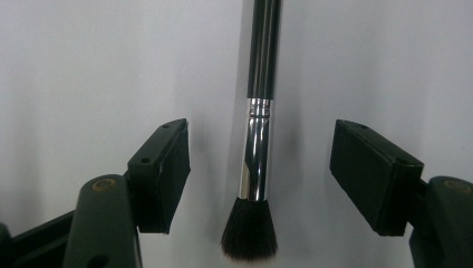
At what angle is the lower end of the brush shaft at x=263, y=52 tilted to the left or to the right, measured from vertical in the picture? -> to the left by 3 degrees
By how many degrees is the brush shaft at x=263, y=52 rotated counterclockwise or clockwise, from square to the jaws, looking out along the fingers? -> clockwise by 3 degrees
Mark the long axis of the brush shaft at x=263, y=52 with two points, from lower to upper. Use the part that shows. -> x=260, y=98 and x=266, y=0
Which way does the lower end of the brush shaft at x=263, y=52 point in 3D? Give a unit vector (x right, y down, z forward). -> (-0.05, 0.99, 0.09)
